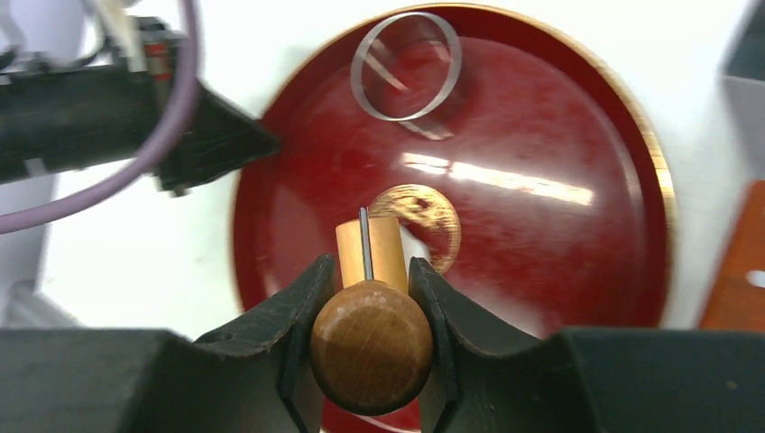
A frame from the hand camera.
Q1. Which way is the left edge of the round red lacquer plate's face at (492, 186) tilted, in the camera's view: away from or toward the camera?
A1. away

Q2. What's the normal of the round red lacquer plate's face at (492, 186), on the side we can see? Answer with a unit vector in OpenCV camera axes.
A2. (-0.44, -0.04, -0.90)

